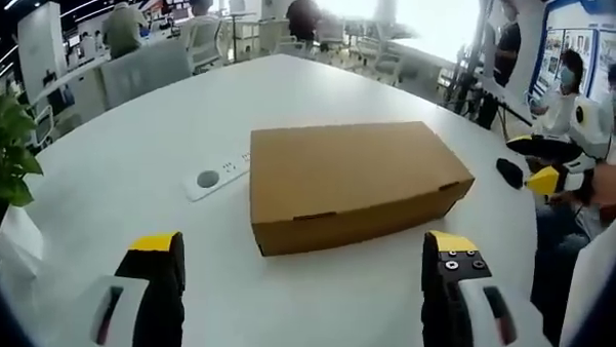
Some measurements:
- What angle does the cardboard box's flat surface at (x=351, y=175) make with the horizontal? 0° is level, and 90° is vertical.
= 1°.
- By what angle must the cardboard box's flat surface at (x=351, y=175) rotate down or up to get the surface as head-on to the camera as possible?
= Turn it down by 46°.
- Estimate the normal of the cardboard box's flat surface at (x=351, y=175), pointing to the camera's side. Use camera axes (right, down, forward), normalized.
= (0.05, -0.71, -0.70)
